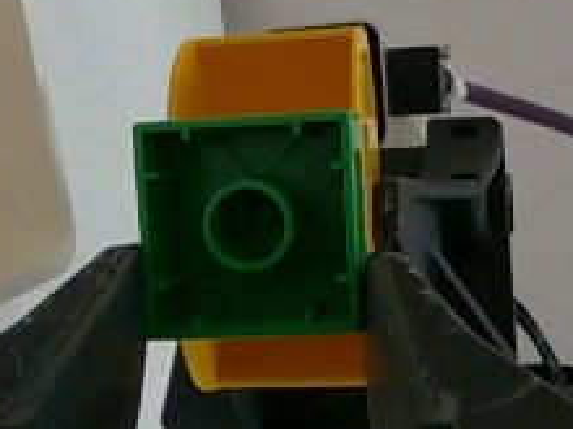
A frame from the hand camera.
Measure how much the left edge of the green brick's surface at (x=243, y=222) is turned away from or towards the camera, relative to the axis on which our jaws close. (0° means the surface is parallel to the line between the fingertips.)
Away from the camera by 6 degrees

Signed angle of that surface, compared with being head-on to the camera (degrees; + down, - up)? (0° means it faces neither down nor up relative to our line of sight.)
1

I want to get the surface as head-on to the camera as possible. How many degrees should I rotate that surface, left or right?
Turn it right by 10 degrees

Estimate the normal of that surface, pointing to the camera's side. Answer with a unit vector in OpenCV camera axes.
[-0.14, 0.01, -0.99]

